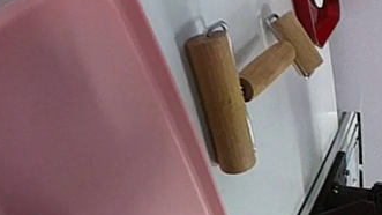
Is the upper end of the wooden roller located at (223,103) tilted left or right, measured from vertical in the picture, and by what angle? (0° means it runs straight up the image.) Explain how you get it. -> Ends: upper (202,34); lower (241,172)
Result: 16° left
